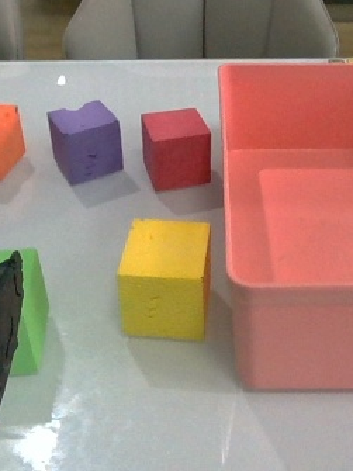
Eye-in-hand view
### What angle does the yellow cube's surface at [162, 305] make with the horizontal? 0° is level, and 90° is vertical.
90 degrees

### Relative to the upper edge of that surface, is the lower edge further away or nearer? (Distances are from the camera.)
further away

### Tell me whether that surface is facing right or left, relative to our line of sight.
left

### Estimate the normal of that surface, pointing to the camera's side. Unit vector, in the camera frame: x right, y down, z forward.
x=-0.12, y=0.64, z=-0.75

